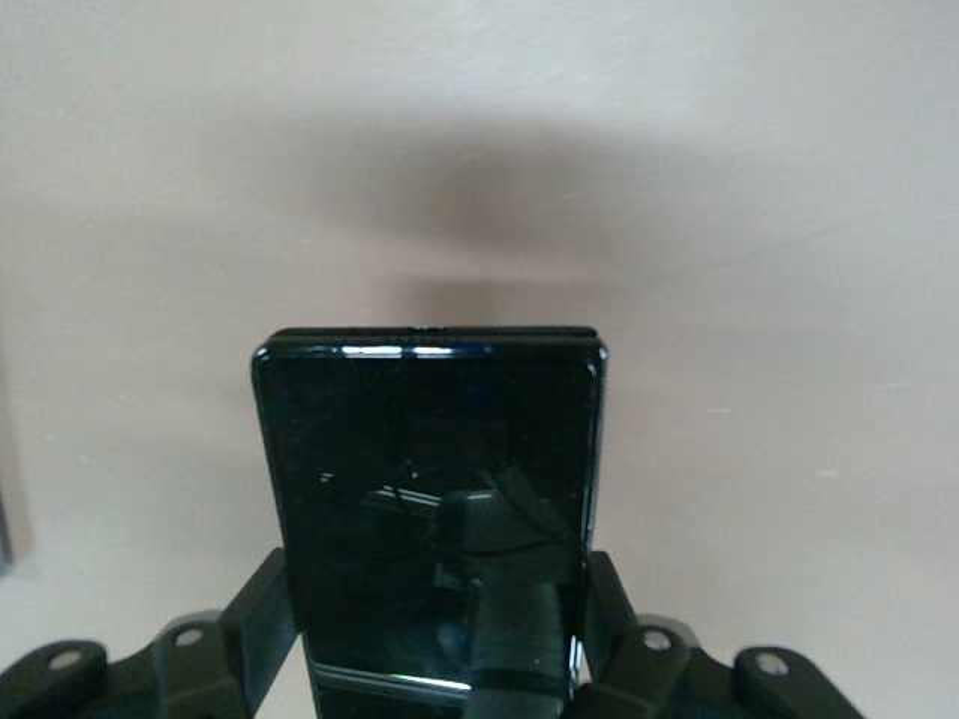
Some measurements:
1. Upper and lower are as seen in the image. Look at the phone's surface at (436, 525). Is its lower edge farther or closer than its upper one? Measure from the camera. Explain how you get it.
Normal (right, down, forward): (-0.06, 0.36, -0.93)
Result: Farther.
